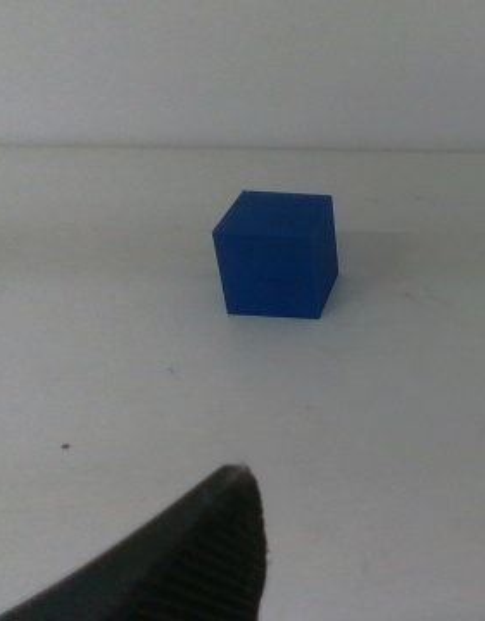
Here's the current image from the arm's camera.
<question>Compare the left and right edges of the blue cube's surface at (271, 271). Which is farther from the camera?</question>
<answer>left</answer>
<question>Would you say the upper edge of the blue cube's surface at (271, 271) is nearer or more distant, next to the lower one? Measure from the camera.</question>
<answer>nearer</answer>
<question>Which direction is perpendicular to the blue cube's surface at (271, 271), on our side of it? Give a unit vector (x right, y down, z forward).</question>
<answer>[-0.25, 0.64, -0.73]</answer>
